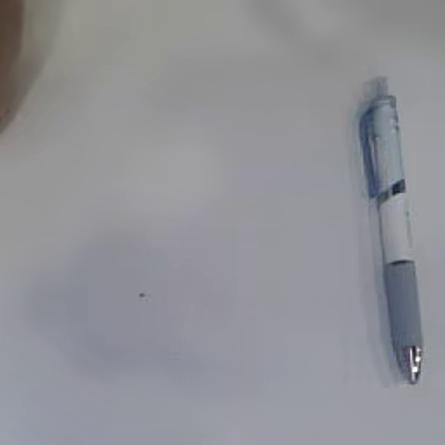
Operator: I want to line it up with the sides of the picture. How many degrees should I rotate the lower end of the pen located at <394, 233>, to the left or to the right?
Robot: turn it left by 7 deg
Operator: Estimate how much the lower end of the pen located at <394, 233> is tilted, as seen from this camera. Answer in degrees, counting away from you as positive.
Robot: -20
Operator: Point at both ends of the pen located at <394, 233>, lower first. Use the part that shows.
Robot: <413, 383> and <374, 80>
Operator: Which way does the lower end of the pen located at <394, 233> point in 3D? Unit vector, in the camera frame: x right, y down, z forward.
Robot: [0.10, 0.92, -0.38]
